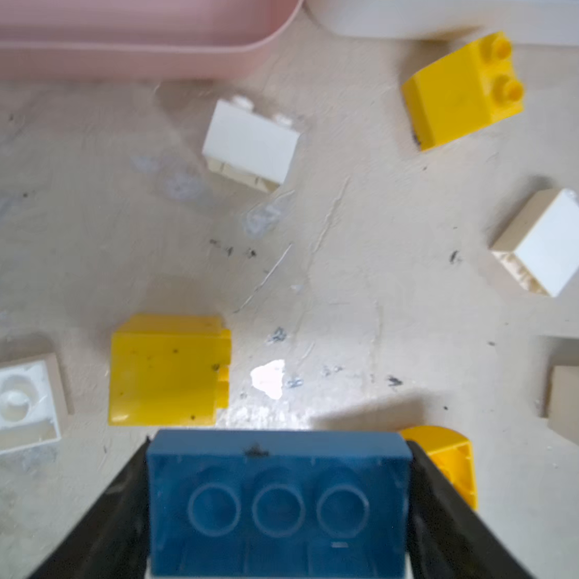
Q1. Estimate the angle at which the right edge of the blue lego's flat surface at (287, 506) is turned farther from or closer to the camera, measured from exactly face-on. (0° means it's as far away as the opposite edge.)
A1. 5° farther

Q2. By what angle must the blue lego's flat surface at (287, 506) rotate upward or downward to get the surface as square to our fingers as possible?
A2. Turn it 26° down

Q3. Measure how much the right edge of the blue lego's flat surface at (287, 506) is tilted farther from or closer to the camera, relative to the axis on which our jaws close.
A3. 2° farther

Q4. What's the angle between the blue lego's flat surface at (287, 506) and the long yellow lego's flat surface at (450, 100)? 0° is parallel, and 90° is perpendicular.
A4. 42°

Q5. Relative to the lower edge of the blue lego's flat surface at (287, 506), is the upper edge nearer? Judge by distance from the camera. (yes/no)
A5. Yes

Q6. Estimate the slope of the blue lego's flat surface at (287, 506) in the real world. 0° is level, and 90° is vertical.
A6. 6°

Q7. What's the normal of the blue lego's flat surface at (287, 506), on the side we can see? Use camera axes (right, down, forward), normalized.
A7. x=0.09, y=0.09, z=-0.99

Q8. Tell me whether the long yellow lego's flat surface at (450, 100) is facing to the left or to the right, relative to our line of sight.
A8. Left

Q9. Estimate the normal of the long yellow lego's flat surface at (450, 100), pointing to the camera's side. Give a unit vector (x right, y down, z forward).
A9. x=-0.53, y=0.37, z=-0.76

